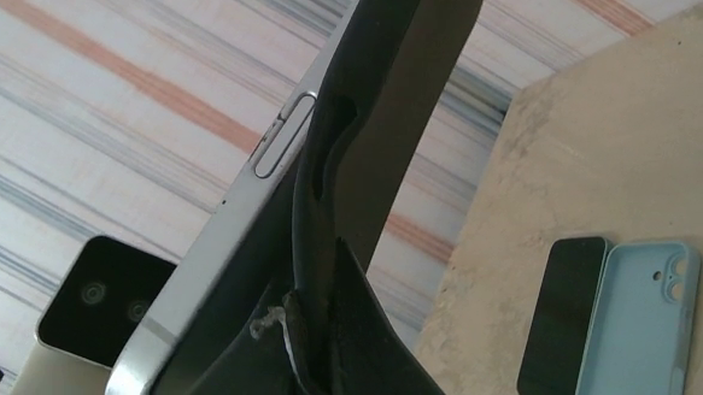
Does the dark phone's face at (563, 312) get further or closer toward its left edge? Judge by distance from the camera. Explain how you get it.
Normal (right, down, forward): (-0.86, -0.46, -0.21)
Result: further
